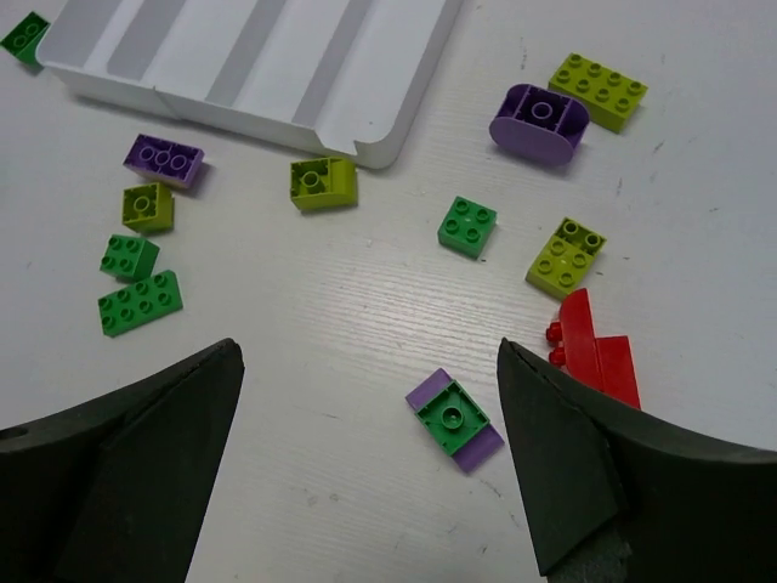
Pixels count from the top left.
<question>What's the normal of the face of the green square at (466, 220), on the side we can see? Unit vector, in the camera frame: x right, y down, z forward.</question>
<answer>(-0.19, -0.27, -0.94)</answer>
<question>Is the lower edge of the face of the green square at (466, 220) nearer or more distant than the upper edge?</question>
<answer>Nearer</answer>
